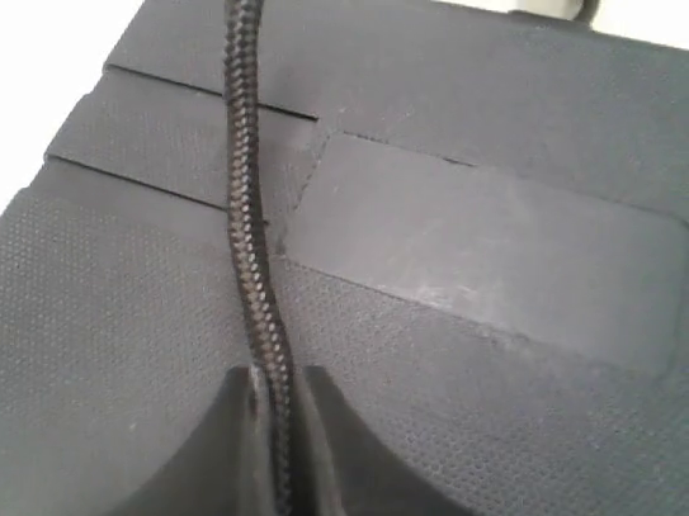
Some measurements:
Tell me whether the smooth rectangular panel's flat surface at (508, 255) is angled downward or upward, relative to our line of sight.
up
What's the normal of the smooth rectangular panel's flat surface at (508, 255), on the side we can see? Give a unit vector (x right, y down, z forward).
[-0.02, -0.46, -0.89]
